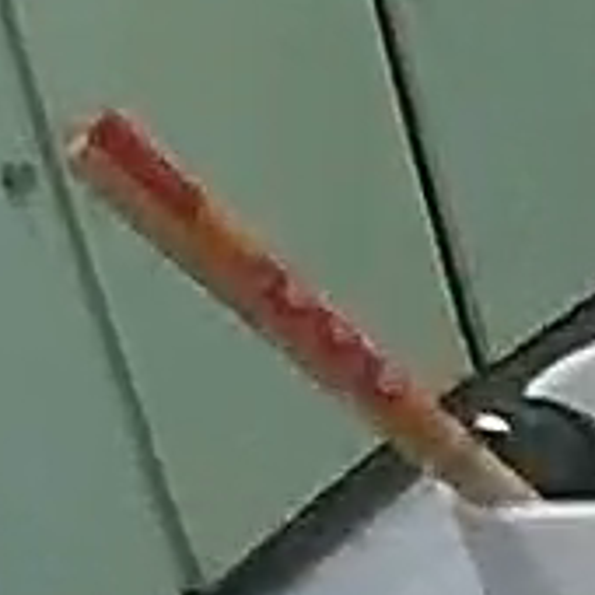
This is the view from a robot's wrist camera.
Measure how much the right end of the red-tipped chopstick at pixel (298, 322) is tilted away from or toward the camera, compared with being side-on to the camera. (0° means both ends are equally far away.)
away by 18 degrees
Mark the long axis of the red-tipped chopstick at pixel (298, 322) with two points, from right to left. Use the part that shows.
(524, 513) and (78, 129)
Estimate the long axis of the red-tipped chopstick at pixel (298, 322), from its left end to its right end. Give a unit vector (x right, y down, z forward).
x=0.73, y=0.61, z=0.30
